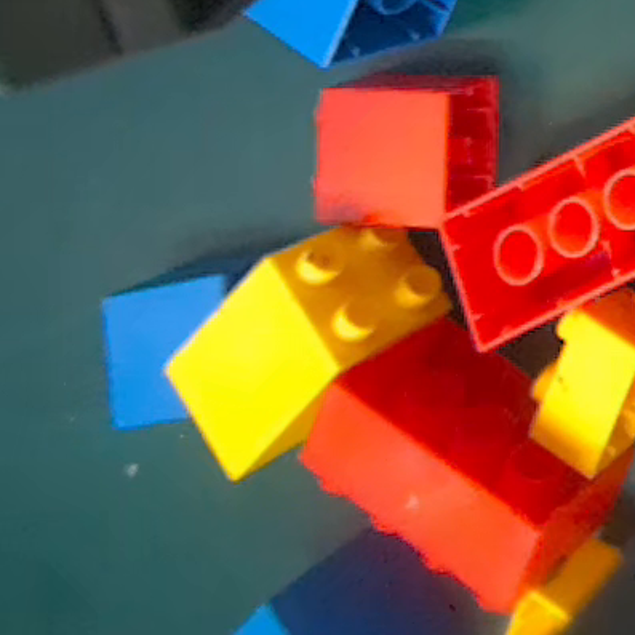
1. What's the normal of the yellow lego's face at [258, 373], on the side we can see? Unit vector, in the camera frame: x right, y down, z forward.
x=-0.70, y=0.29, z=-0.65
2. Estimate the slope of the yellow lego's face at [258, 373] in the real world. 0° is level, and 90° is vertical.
2 deg.
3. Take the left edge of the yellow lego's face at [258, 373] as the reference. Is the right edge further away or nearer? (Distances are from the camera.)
Nearer.
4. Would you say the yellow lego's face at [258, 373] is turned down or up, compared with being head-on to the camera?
Down.
